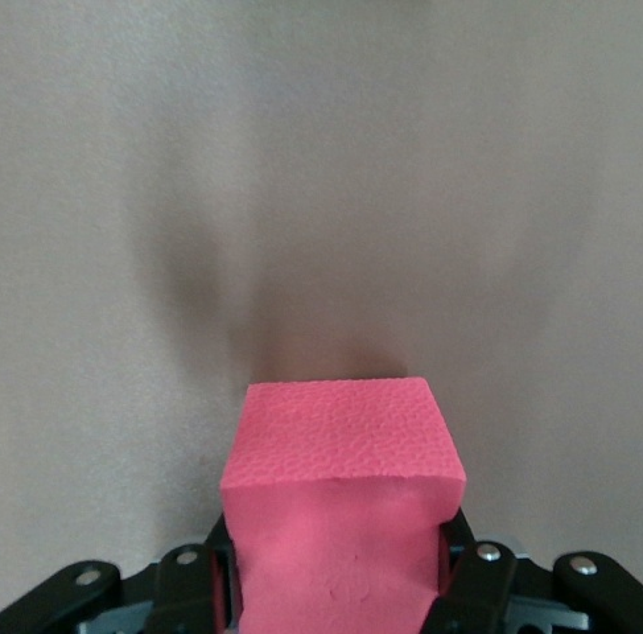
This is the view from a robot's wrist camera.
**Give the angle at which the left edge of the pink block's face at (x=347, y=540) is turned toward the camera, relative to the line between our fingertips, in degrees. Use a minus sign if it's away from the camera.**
6

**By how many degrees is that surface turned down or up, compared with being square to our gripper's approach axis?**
Down by 9 deg

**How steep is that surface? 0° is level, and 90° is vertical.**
4 deg

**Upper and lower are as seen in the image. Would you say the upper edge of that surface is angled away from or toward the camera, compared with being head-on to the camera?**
Toward the camera

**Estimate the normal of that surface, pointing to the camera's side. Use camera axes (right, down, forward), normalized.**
[0.01, 0.26, -0.97]

